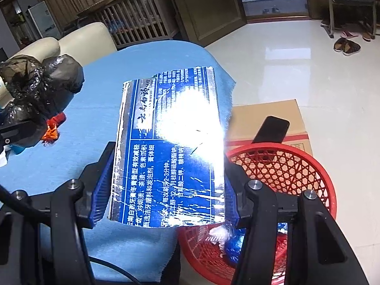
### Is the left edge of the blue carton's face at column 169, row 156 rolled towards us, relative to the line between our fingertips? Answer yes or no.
No

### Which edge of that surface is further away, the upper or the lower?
The upper edge

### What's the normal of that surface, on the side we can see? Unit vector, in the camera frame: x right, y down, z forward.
[-0.06, -0.29, -0.95]

